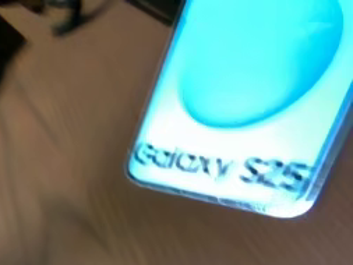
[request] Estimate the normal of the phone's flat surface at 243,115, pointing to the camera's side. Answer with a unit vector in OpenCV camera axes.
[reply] [-0.53, -0.29, -0.80]
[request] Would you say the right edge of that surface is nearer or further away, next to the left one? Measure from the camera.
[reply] nearer
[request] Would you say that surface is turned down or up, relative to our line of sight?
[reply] up
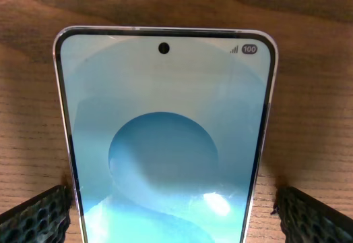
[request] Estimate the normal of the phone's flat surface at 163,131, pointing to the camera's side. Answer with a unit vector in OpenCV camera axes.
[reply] [0.01, 0.31, -0.95]
